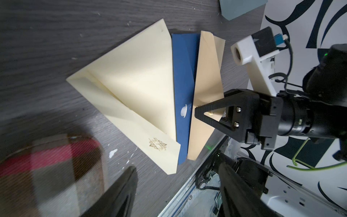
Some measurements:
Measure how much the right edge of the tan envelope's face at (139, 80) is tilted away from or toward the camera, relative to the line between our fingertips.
46° away.
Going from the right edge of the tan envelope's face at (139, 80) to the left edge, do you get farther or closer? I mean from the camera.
Closer.
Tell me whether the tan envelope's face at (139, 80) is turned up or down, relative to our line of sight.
Down.
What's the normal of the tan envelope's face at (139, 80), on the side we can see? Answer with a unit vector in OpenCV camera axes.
x=0.70, y=0.32, z=-0.64
